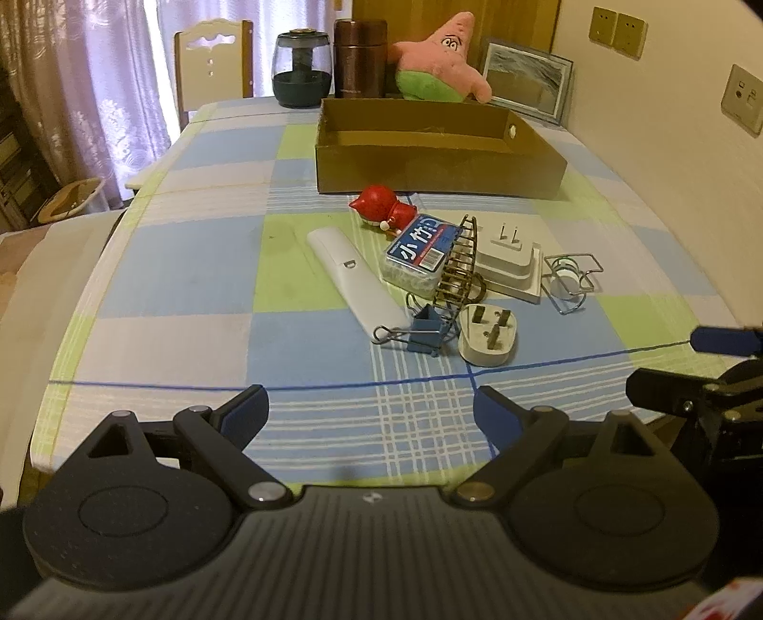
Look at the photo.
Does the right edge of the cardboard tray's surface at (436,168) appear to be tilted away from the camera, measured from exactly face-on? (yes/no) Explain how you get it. Normal (right, down, forward): [0.10, 0.77, -0.62]
Result: Yes.
